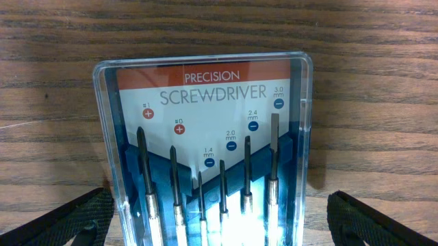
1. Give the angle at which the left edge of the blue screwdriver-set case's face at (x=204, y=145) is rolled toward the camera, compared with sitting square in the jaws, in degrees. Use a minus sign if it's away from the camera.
6
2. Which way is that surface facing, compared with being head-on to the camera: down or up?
down
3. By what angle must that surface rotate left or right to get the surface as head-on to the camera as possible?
turn it left by 2 deg
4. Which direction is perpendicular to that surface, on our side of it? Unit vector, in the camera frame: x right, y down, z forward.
x=0.09, y=0.20, z=-0.98
